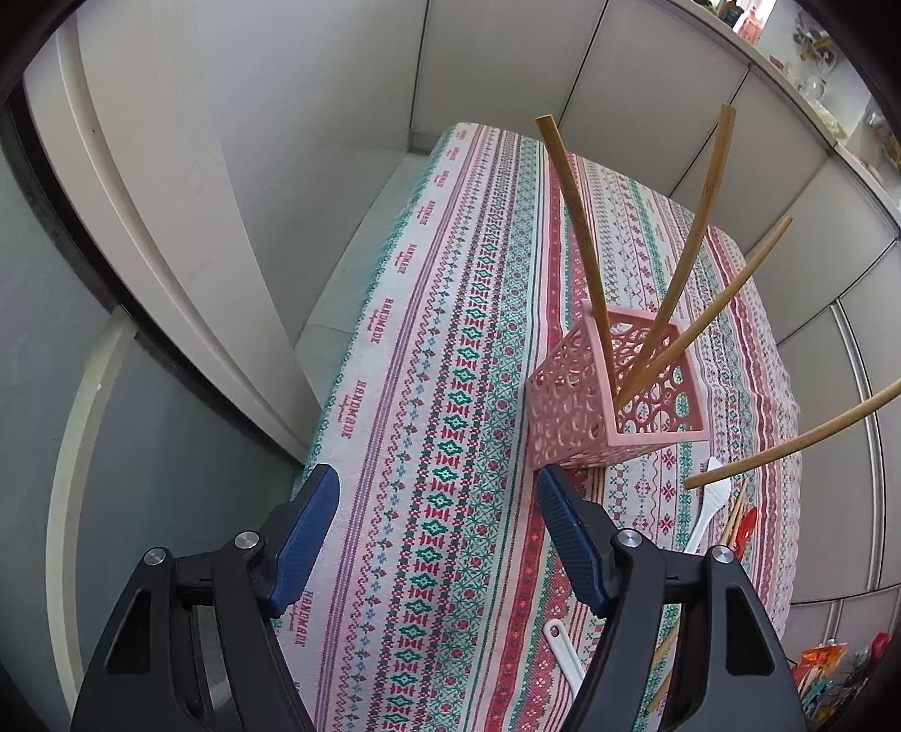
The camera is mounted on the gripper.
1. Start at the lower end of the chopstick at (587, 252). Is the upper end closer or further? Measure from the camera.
Closer.
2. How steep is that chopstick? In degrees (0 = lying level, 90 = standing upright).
48°.
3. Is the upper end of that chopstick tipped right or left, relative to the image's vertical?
Left.
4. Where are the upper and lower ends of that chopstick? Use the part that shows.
(542, 116) and (613, 395)
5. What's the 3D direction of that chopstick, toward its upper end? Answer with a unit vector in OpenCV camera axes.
x=-0.40, y=-0.73, z=-0.56
